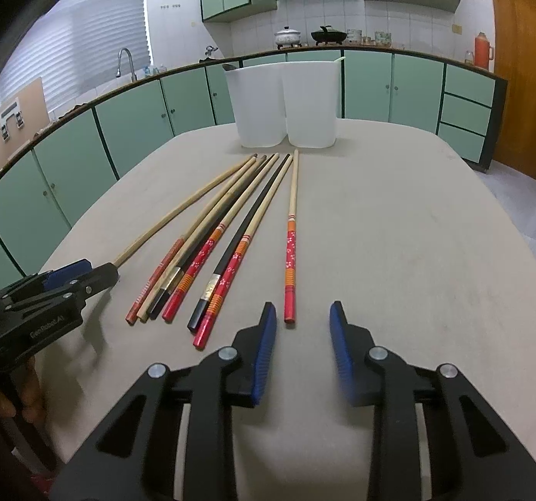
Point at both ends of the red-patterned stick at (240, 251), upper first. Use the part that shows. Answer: (291, 157) and (197, 348)
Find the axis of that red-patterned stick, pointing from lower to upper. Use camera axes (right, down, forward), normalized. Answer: x=0.28, y=-0.70, z=0.66
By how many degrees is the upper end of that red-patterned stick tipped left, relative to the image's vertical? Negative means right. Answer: -26
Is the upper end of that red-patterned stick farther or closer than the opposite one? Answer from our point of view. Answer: Farther.
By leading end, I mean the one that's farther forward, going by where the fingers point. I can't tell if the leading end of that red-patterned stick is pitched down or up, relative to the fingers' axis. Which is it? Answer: Up.
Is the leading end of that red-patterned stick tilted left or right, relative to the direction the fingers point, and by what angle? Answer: Right by 12 degrees.
